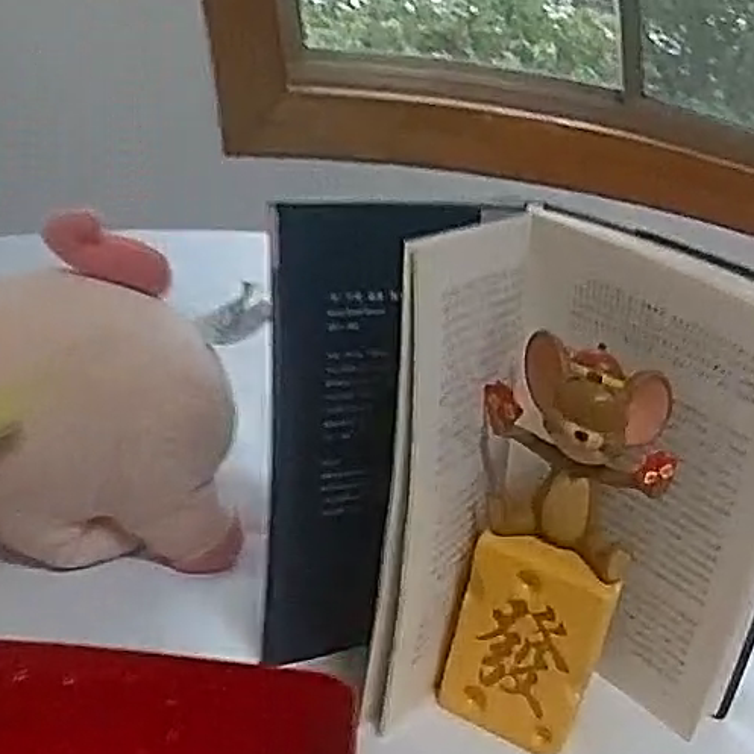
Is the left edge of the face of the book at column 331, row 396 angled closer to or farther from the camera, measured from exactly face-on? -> closer to the camera
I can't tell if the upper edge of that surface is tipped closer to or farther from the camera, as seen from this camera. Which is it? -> closer to the camera
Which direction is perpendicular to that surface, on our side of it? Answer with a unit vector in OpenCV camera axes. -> (0.44, 0.33, -0.83)
